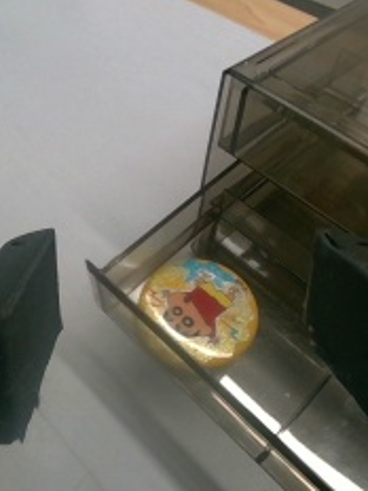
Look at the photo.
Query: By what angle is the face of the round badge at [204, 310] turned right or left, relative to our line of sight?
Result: Right by 10°.
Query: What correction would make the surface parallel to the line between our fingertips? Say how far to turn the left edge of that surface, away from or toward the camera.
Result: Turn it away from the camera by 2°.
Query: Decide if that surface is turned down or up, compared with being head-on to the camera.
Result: Up.
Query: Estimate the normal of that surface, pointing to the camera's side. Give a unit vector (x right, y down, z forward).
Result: [0.12, -0.56, -0.82]
